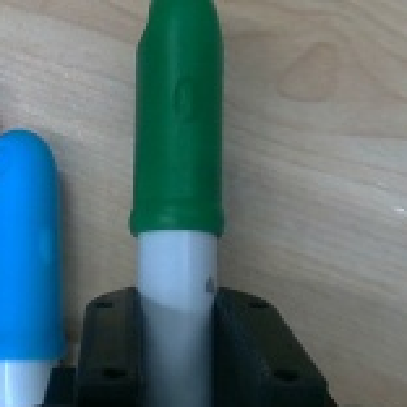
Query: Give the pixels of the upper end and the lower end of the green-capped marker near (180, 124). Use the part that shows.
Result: (184, 0) and (177, 235)
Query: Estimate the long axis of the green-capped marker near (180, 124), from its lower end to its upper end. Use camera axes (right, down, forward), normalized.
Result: (0.02, -0.98, 0.21)
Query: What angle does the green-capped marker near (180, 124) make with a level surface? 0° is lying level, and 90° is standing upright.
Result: 2°
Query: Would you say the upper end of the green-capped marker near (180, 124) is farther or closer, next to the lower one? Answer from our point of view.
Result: Farther
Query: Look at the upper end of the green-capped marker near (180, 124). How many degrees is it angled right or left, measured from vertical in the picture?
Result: 2° right
